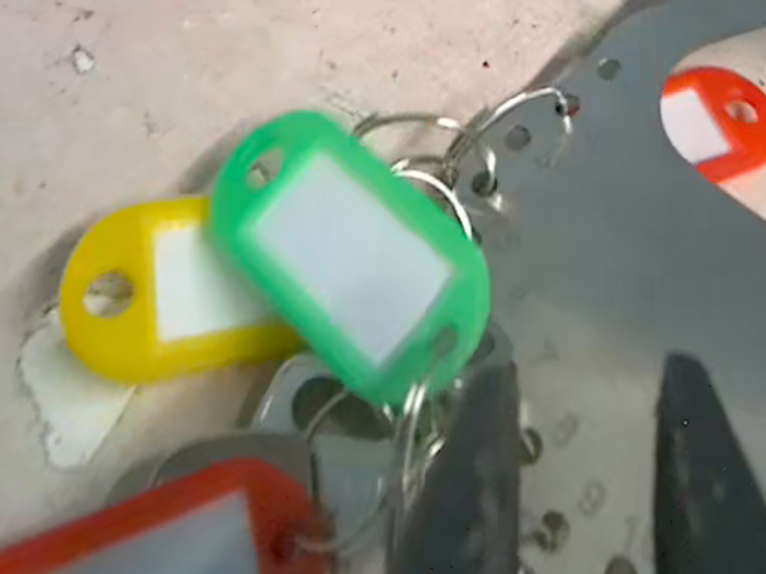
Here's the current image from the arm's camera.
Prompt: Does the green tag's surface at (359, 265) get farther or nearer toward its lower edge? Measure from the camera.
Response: Nearer

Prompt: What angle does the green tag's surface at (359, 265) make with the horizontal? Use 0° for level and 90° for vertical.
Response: 13°

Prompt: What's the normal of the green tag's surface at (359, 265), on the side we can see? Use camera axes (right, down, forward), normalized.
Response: (-0.02, -0.21, -0.98)

